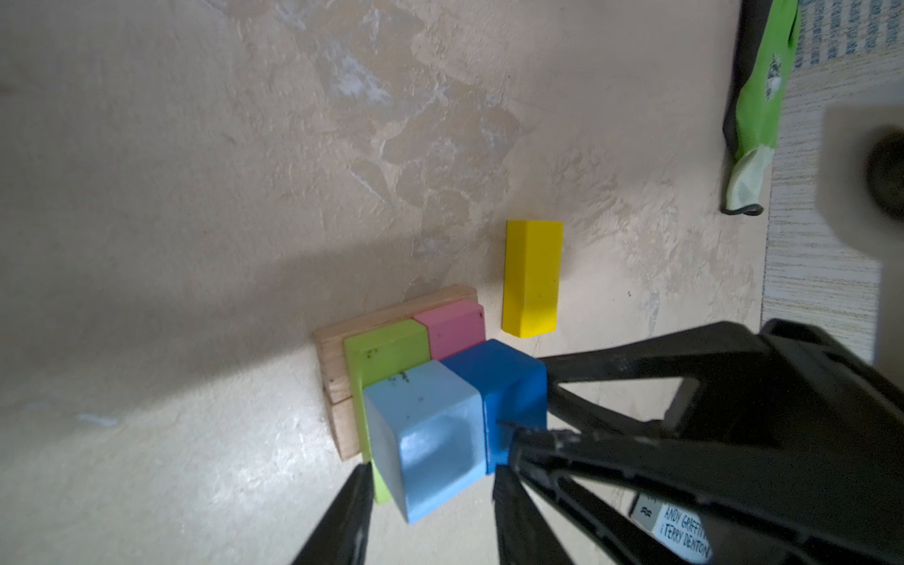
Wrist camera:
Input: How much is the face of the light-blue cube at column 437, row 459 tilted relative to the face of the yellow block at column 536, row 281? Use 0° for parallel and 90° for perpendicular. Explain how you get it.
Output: Normal (right, down, forward): x=0.55, y=0.12, z=-0.83
Other normal: x=0.55, y=0.16, z=-0.82
Result: 2 degrees.
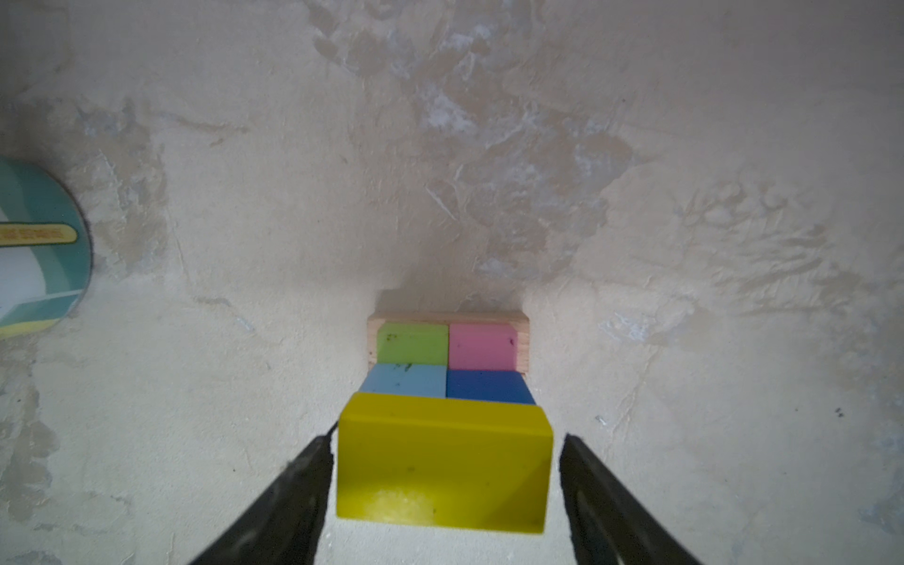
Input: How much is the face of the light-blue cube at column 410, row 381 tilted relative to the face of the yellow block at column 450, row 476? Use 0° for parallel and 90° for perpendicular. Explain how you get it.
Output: Normal (right, down, forward): x=0.04, y=-0.99, z=-0.13
Other normal: x=0.01, y=0.08, z=-1.00
Result: 87 degrees.
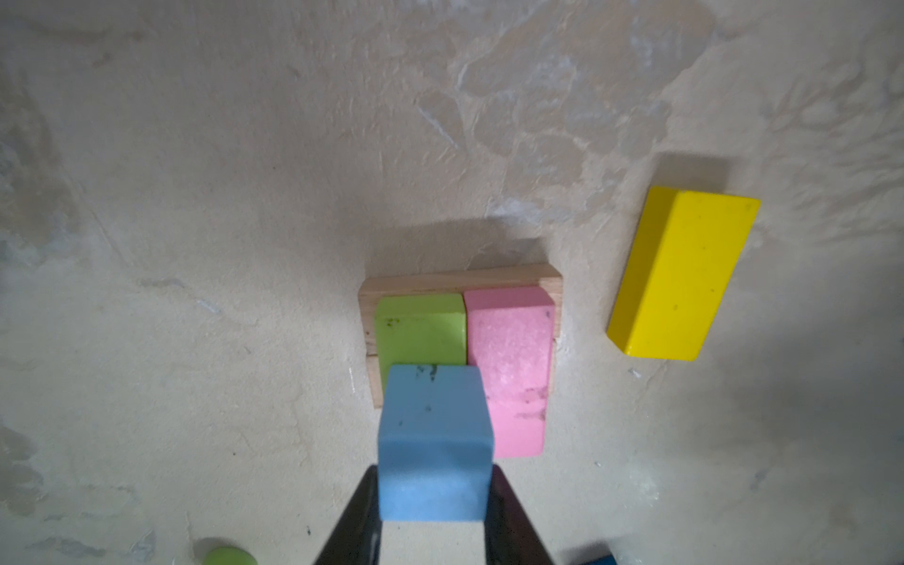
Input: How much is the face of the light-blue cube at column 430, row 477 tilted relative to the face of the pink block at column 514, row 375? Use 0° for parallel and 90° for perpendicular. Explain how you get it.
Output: Normal (right, down, forward): x=0.04, y=0.27, z=-0.96
Other normal: x=0.09, y=0.36, z=-0.93
Result: 6 degrees.
